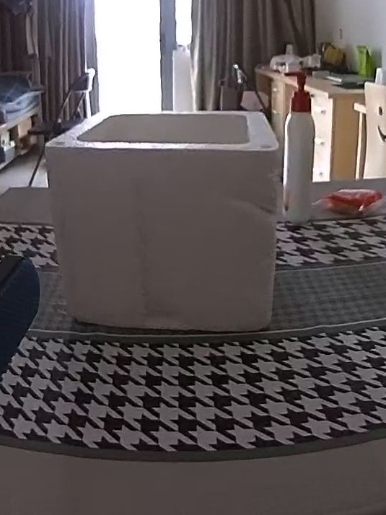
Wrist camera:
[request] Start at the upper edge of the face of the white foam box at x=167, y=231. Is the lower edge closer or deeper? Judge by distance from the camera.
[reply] Deeper.
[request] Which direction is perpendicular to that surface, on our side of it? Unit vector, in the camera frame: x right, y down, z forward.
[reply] x=-0.06, y=0.47, z=-0.88
